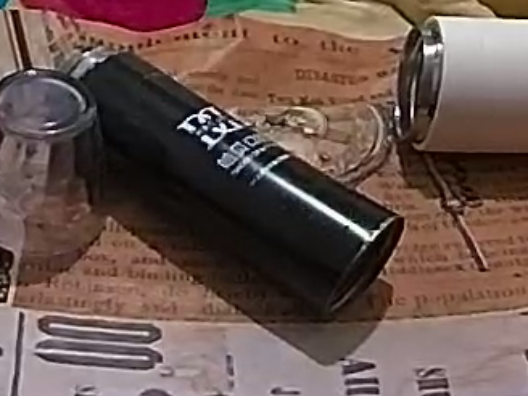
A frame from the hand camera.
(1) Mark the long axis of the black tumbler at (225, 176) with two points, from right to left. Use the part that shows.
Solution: (375, 279) and (79, 65)
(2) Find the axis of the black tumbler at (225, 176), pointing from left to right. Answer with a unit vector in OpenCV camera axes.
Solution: [0.75, 0.57, -0.33]
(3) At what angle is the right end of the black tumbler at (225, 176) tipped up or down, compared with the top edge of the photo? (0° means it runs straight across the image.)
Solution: down by 36 deg
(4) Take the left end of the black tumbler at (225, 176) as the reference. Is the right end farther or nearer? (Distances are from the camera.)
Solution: nearer
